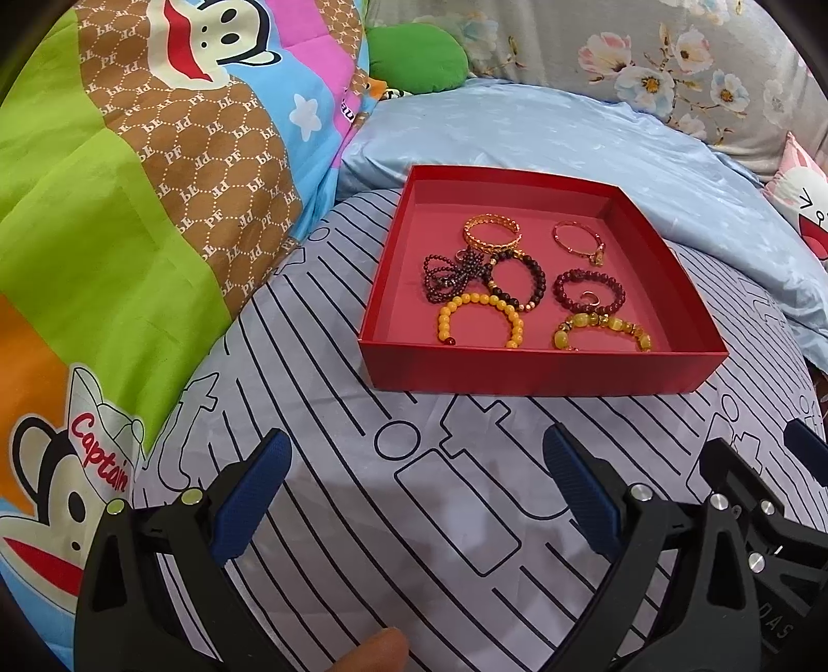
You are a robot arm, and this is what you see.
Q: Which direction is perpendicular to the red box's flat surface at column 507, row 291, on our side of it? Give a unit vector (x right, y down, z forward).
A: x=-0.06, y=-0.62, z=-0.78
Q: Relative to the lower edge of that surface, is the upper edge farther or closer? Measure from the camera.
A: Farther
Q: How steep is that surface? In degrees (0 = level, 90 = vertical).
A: 0 degrees
